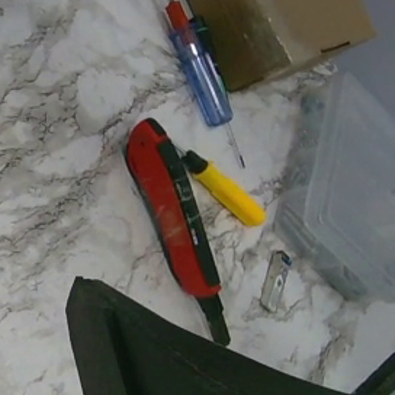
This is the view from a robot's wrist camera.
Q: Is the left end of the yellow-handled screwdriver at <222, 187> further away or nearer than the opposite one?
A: nearer
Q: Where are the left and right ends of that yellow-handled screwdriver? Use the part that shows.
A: <184, 153> and <262, 223>
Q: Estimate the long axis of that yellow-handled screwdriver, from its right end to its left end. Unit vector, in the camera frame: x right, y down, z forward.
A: (-0.60, -0.58, -0.55)
